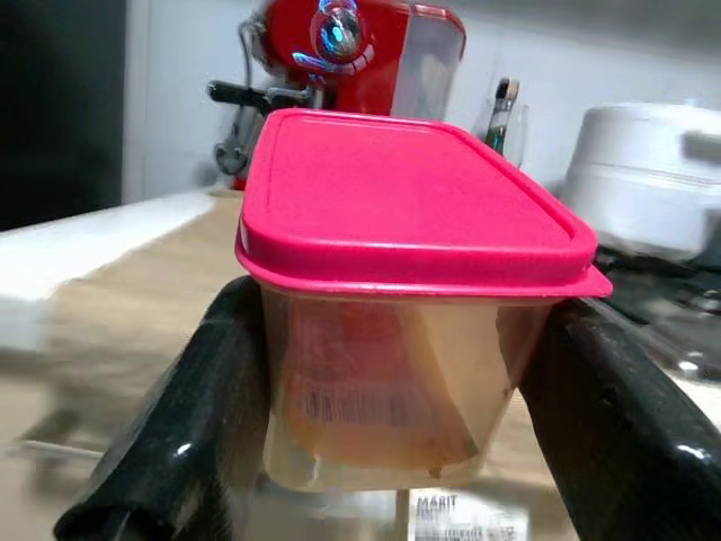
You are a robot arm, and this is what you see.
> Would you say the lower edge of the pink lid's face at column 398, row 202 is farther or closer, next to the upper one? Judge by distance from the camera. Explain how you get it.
Normal (right, down, forward): (0.11, -0.87, -0.47)
Result: Closer.
